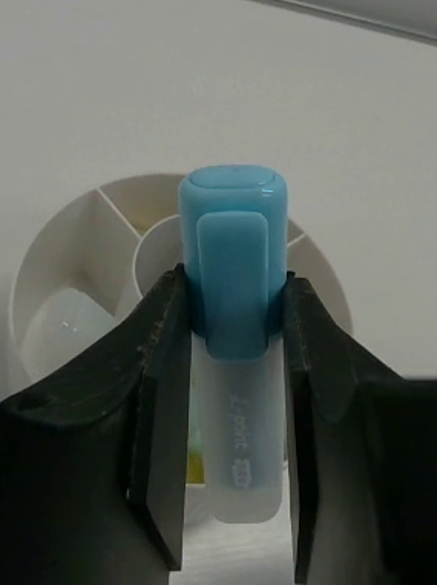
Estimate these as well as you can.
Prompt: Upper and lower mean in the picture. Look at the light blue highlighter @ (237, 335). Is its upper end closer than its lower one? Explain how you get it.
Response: Ends: upper (228, 166); lower (247, 522)
Axis, lower to upper (right, down, forward): [-0.06, -0.80, -0.60]
Result: yes

